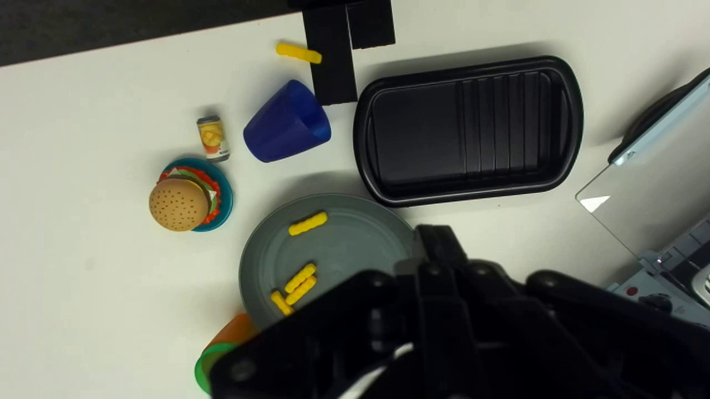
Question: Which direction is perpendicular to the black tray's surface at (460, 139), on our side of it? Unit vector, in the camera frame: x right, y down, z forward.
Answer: [-0.05, 0.31, -0.95]

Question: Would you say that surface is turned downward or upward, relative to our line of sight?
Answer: down

